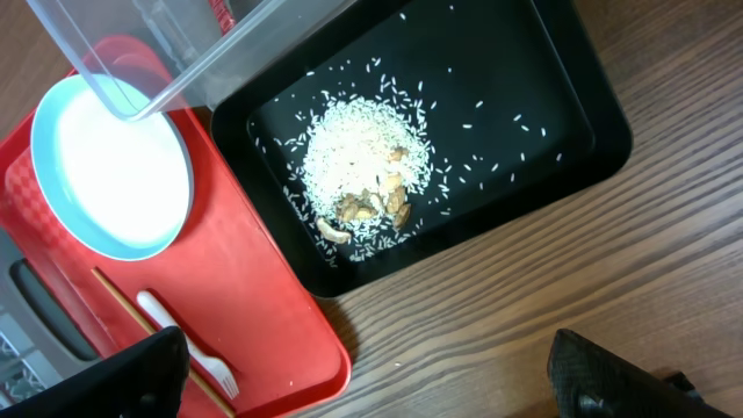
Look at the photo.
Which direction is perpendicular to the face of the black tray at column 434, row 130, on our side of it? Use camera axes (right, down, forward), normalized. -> (-0.22, 0.27, -0.94)
